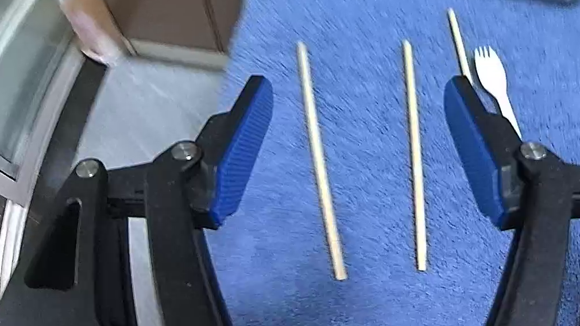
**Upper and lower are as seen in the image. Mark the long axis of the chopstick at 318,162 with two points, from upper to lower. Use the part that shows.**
300,41 and 342,280

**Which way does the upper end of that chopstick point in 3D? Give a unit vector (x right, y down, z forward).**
[-0.10, -0.95, 0.31]

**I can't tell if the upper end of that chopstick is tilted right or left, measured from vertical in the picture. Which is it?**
Left

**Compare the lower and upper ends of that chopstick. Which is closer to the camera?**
The lower end

